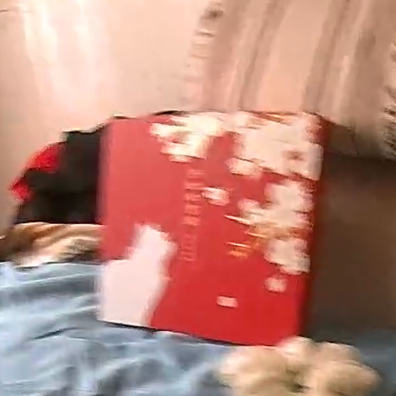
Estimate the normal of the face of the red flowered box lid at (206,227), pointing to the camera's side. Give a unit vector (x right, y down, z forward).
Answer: [-0.50, -0.05, -0.87]
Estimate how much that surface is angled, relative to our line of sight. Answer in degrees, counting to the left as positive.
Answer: 29
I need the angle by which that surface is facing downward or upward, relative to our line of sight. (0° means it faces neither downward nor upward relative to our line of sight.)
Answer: 0°
